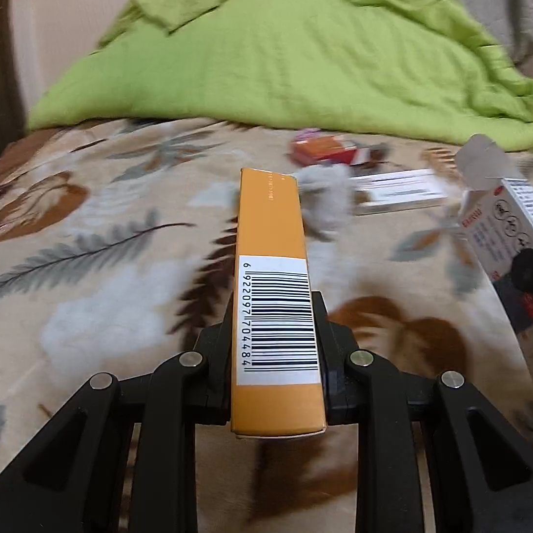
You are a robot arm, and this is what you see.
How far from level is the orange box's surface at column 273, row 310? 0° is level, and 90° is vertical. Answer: 13°
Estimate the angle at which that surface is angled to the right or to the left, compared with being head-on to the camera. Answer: to the right by 7°
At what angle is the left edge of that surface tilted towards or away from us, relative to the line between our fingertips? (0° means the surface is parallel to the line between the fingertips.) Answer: towards us by 6°
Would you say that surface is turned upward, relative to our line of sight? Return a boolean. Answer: true
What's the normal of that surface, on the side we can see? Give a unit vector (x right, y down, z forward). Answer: [0.09, -0.56, -0.82]
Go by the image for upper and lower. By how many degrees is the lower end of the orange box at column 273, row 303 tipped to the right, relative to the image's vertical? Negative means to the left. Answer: 3
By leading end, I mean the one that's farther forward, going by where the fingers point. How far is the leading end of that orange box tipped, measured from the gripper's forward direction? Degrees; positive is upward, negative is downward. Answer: 32
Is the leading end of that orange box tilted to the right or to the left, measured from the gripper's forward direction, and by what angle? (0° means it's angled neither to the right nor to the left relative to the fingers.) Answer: to the left by 3°
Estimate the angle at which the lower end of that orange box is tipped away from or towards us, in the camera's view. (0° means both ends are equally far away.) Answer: towards us by 34°
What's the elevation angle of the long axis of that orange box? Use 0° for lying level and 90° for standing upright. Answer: 13°
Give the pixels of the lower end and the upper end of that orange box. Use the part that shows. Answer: column 280, row 437 and column 266, row 167
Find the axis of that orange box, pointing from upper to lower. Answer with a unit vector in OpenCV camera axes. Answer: [0.03, 0.83, -0.56]
